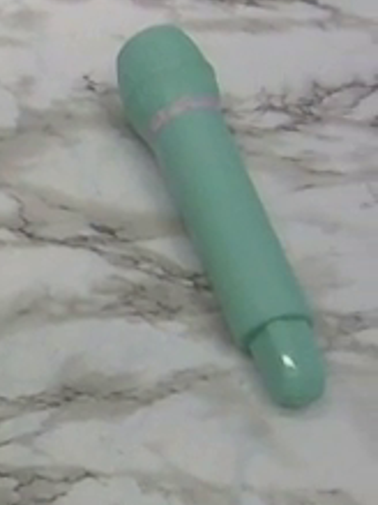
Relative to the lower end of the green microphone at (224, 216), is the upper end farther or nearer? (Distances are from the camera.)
farther
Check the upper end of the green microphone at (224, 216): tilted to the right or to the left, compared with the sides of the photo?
to the left
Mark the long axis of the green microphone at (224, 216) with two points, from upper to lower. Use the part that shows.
(142, 31) and (307, 404)
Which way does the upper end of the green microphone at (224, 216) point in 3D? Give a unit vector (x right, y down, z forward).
(-0.31, -0.79, 0.52)
